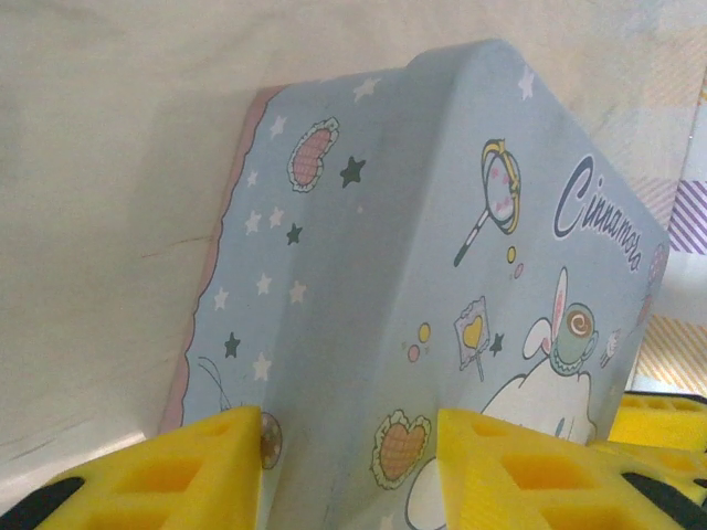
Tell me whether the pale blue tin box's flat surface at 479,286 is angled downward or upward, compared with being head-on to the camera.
Down.
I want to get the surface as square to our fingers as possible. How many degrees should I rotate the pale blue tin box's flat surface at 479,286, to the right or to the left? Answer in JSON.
{"turn": "left", "degrees": 41}
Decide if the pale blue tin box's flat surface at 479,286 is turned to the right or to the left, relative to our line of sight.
Right.
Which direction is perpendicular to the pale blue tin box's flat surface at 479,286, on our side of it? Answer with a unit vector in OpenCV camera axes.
[0.66, 0.20, -0.72]
